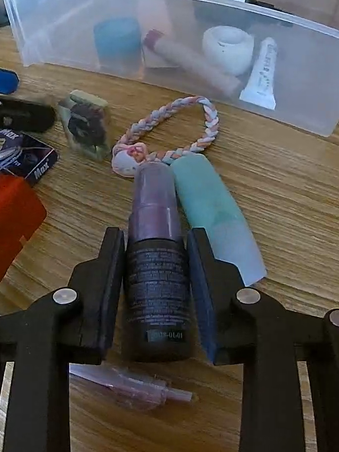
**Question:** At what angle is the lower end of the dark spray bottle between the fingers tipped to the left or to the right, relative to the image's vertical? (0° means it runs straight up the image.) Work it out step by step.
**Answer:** Ends: lower (157, 362); upper (154, 161)
Result: to the right by 1°

